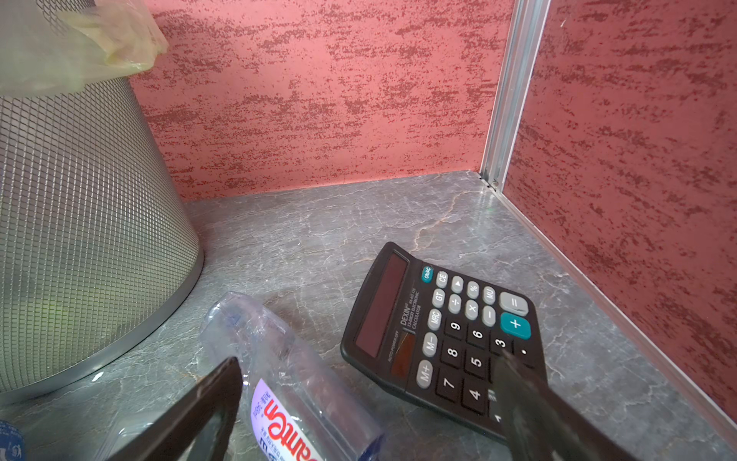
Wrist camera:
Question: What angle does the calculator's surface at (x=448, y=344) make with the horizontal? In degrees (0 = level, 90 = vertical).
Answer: 7°

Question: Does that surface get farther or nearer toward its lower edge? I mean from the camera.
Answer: nearer

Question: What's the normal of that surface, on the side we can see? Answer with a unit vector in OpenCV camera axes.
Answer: x=0.06, y=-0.76, z=-0.65

